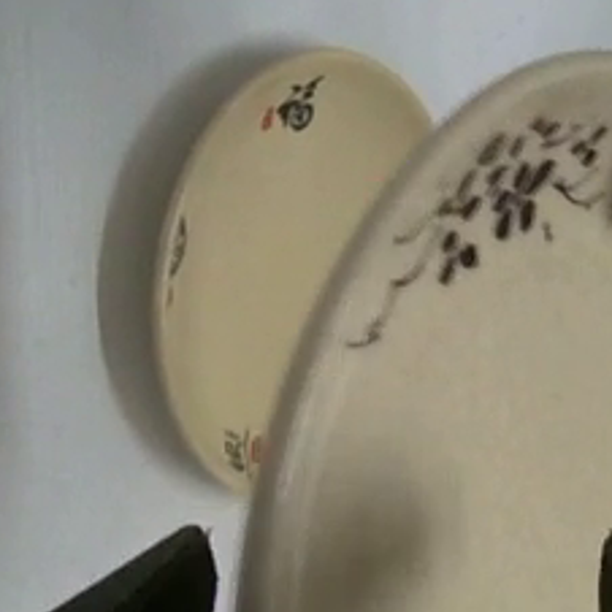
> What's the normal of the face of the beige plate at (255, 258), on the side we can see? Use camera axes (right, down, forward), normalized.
x=0.75, y=0.16, z=-0.64
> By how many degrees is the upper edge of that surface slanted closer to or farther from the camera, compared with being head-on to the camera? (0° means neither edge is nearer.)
Closer to the camera by 11°.
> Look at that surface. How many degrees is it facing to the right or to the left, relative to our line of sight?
To the right by 47°.
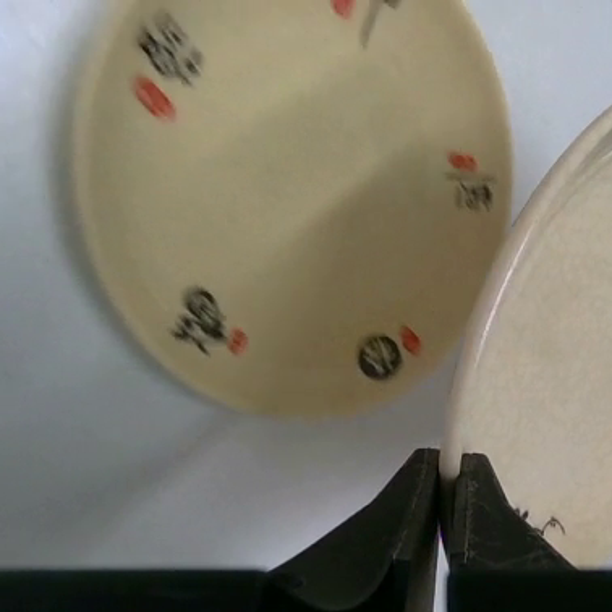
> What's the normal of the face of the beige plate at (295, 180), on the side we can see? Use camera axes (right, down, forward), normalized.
x=0.48, y=0.20, z=-0.85
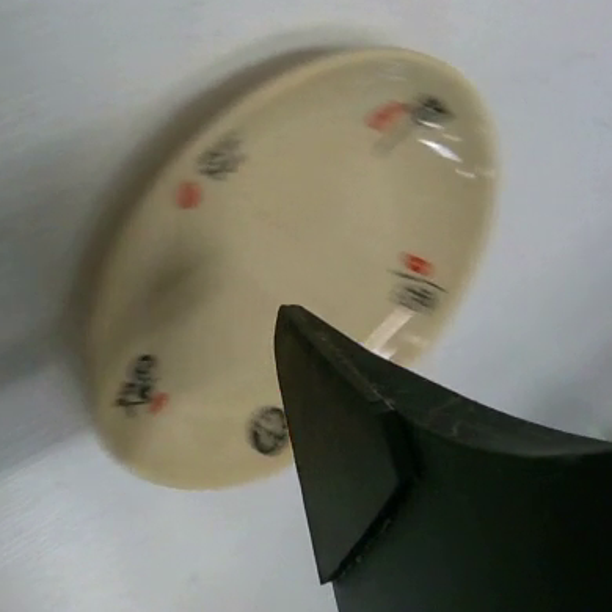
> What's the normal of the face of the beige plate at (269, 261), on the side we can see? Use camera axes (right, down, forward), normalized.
x=0.64, y=0.52, z=-0.56
